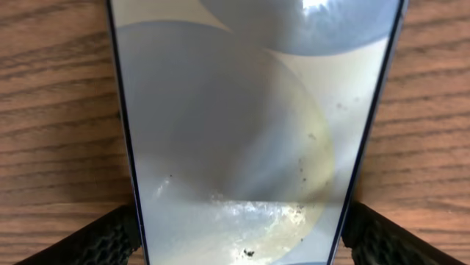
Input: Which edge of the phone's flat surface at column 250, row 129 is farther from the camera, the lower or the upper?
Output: lower
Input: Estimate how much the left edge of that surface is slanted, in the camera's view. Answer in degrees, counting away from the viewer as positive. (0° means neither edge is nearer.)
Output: -4
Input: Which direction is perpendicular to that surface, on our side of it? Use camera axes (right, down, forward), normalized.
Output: x=0.00, y=0.37, z=-0.93
